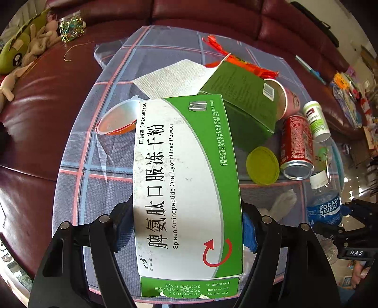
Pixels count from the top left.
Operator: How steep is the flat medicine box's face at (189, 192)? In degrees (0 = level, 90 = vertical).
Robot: 13 degrees
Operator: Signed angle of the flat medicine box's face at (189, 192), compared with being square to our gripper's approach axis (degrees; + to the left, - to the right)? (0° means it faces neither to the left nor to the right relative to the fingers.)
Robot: 7
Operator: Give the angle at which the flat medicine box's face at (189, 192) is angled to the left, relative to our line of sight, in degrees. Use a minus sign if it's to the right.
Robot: 3
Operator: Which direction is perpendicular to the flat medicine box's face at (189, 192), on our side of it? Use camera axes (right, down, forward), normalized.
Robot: [-0.05, -0.36, -0.93]
